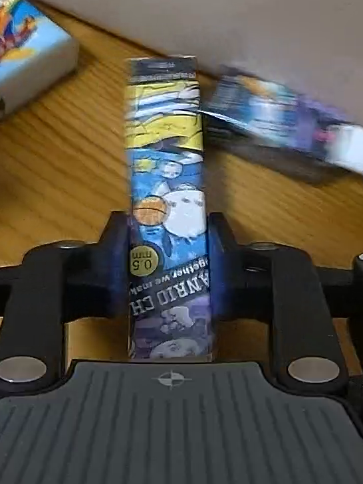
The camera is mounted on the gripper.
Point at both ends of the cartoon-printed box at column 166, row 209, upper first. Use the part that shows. column 157, row 57 and column 176, row 360
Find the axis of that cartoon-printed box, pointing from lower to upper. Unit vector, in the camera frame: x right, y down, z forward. [-0.07, -0.93, 0.36]
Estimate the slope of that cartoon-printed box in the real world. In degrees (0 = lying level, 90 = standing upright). 1 degree
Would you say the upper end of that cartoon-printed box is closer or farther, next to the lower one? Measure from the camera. Farther
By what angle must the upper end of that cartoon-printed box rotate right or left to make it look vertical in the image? Turn it 4 degrees right
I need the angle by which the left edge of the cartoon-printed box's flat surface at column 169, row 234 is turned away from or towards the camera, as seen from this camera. 3 degrees away
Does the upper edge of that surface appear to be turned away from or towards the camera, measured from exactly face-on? Away
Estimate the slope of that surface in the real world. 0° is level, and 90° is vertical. 3 degrees
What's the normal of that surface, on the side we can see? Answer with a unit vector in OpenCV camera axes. [-0.02, -0.35, -0.94]
